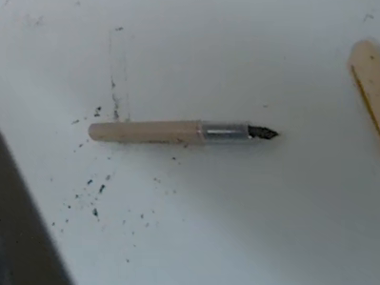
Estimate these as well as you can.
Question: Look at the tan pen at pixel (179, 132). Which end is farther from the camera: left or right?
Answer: left

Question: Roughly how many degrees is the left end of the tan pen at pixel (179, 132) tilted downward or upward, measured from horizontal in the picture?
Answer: 0°

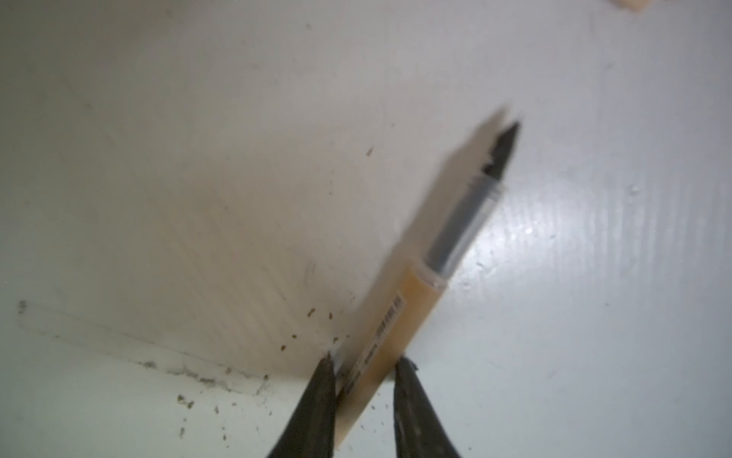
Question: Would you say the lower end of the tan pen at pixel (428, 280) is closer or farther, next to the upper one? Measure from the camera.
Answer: farther

